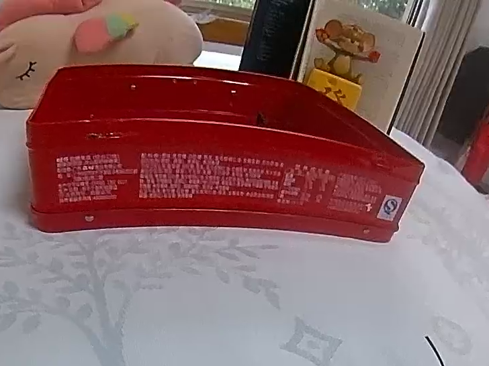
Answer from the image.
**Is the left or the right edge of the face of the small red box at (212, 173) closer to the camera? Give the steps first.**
Normal (right, down, forward): x=0.28, y=0.42, z=-0.87
Result: Left.

